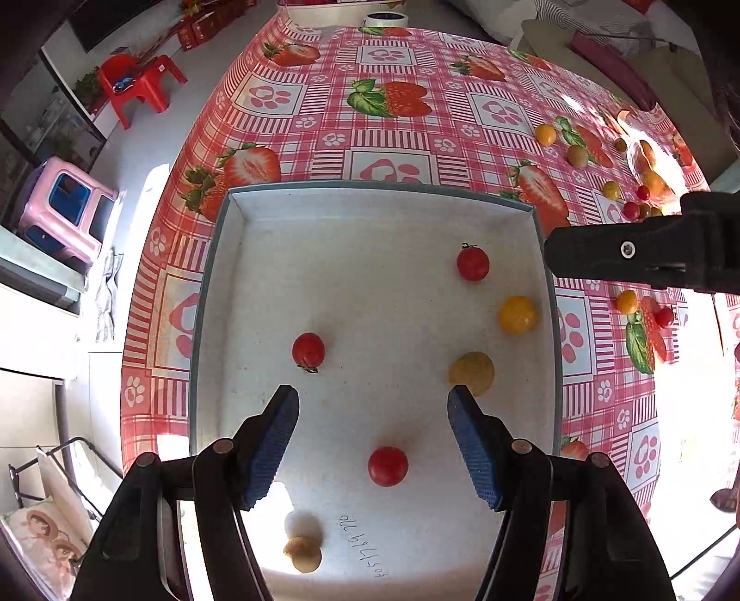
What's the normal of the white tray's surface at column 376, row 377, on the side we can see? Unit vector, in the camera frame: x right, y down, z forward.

[0.02, -0.29, -0.96]

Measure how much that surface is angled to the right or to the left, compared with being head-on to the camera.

to the right by 2°

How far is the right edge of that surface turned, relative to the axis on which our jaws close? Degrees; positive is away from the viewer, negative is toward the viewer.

1

